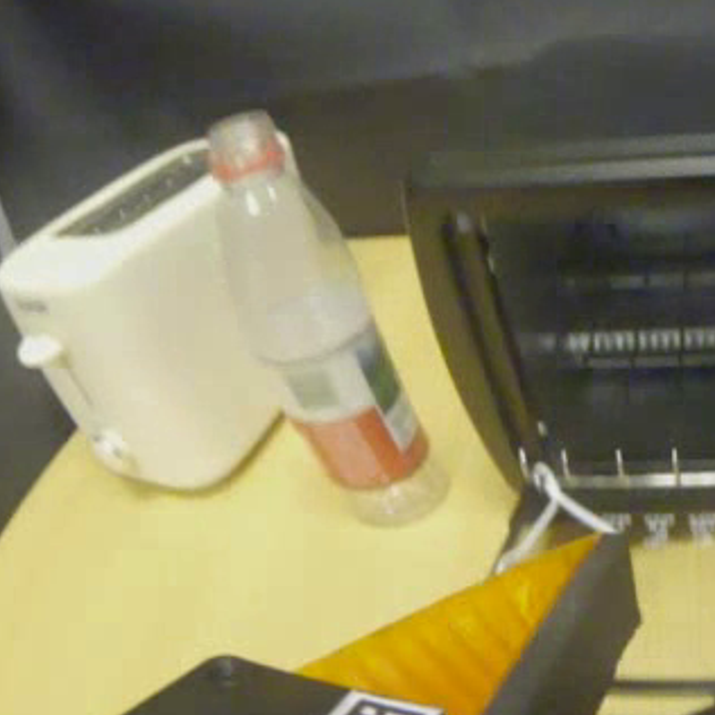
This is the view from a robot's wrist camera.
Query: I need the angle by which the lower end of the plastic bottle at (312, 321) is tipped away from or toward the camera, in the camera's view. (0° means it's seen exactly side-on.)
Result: away by 23°
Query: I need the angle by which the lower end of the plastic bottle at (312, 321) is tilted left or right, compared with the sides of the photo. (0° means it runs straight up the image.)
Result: right by 23°
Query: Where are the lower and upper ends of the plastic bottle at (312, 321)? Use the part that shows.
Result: (415, 519) and (242, 113)
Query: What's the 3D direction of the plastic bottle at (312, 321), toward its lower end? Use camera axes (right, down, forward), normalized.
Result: (0.34, 0.84, 0.42)
